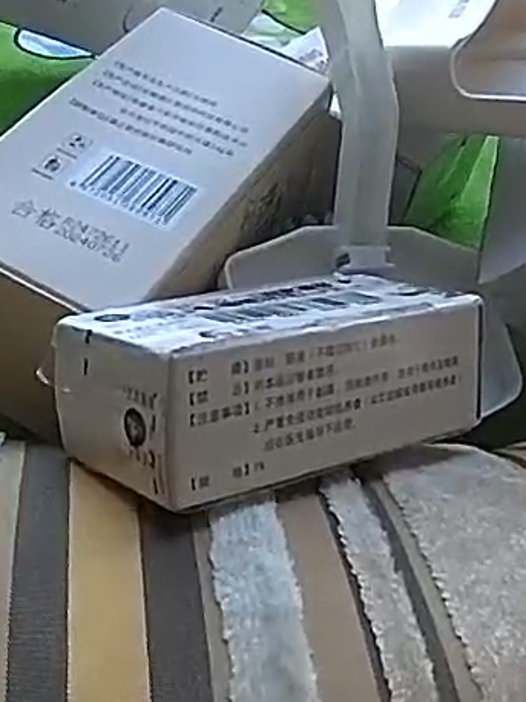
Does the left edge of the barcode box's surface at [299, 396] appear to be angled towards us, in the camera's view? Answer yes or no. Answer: yes
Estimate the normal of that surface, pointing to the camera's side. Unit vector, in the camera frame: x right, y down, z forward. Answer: (0.59, 0.01, -0.81)
